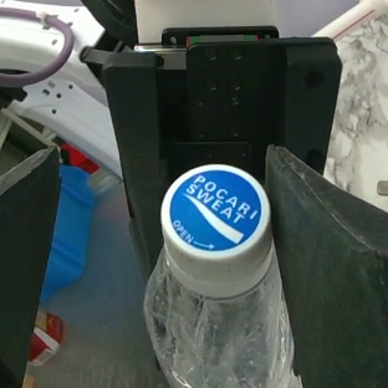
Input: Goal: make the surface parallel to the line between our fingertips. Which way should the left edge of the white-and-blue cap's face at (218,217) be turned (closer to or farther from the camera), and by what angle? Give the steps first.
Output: Normal (right, down, forward): x=-0.13, y=-0.52, z=-0.84
Line between the fingertips: x=1.00, y=-0.02, z=0.01
Result: Turn it 7 deg closer to the camera.
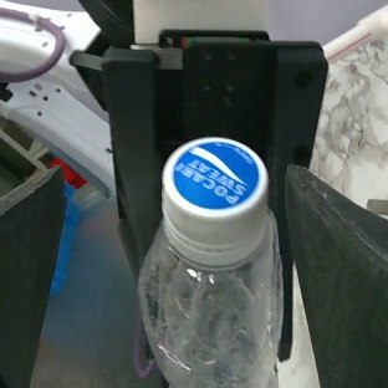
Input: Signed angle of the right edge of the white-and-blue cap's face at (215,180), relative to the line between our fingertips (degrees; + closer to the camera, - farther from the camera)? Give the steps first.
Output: Normal (right, down, forward): x=-0.04, y=-0.60, z=-0.80
Line between the fingertips: x=1.00, y=-0.01, z=-0.01
Result: 1
